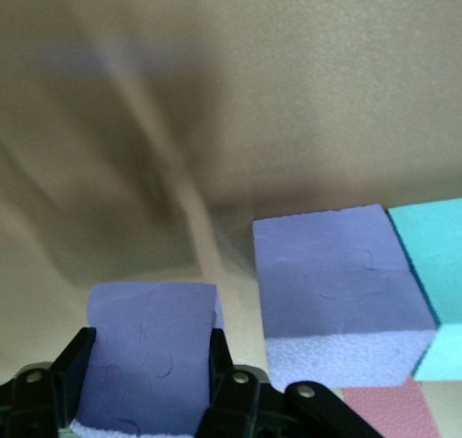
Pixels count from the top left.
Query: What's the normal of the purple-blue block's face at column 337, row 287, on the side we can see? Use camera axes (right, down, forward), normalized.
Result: x=-0.13, y=-0.66, z=-0.74
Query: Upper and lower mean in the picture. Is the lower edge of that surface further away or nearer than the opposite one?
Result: nearer
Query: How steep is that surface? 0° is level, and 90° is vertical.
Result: 89 degrees
